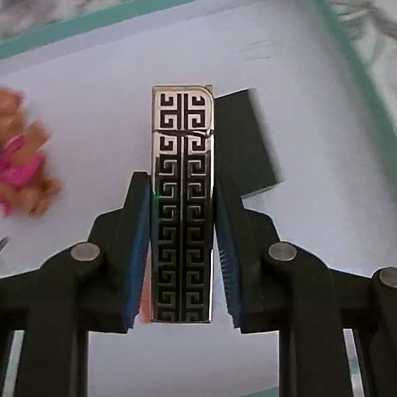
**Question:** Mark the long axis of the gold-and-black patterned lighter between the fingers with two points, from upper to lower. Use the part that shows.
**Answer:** (183, 85) and (180, 322)

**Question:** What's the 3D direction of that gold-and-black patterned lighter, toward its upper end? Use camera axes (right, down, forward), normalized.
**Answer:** (0.01, -0.99, -0.11)

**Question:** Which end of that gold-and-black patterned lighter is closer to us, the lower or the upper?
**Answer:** upper

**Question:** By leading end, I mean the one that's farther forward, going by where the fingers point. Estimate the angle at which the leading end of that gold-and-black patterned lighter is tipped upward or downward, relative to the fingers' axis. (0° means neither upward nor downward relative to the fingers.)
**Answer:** 64° up

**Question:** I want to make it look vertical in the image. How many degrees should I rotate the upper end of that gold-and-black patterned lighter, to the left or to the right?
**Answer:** turn it 1° left

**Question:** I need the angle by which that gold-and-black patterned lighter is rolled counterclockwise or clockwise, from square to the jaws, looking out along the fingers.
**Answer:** 1° CW

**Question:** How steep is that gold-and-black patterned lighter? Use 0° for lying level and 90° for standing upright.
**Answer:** 15°

